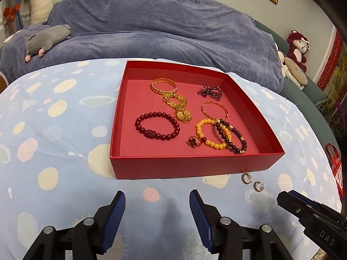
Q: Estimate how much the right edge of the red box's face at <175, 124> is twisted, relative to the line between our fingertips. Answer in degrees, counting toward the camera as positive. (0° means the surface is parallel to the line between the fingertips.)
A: -5
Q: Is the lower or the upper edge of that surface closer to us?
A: lower
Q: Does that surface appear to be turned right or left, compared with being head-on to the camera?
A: right
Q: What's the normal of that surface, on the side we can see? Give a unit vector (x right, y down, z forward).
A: (0.20, -0.68, -0.71)
